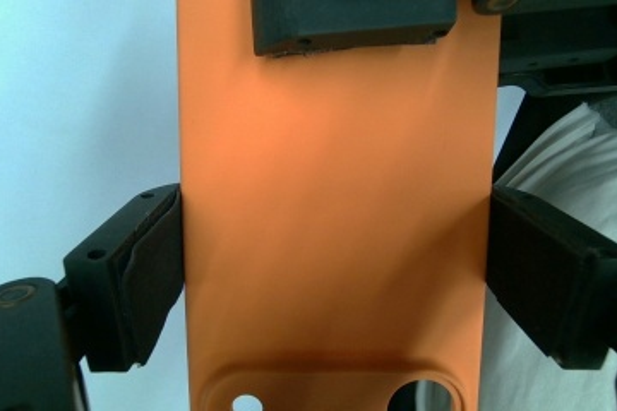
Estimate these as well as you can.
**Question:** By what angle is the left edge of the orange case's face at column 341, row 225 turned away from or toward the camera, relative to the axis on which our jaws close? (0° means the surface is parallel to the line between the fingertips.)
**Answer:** toward by 2 deg

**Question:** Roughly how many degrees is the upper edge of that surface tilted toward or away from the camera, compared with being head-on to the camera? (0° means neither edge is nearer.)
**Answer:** toward by 8 deg

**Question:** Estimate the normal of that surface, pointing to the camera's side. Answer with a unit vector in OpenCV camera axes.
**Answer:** (0.03, 0.08, -1.00)

